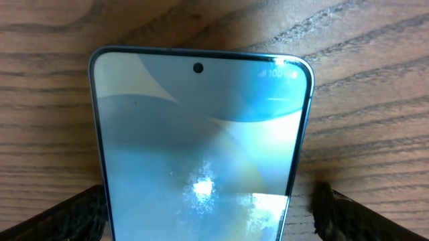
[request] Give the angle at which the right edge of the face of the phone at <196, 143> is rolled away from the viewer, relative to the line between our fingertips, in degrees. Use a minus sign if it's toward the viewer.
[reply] -2
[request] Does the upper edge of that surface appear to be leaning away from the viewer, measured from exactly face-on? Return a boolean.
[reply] false
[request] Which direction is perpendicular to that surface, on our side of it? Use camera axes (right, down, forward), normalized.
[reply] [-0.03, 0.32, -0.95]
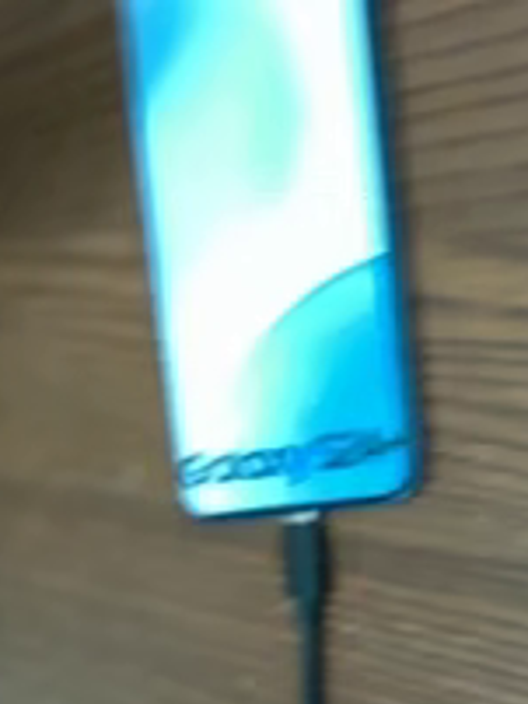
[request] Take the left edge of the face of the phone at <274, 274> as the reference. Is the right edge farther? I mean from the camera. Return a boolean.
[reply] false
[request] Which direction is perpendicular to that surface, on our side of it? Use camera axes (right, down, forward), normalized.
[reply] [-0.63, -0.05, -0.78]
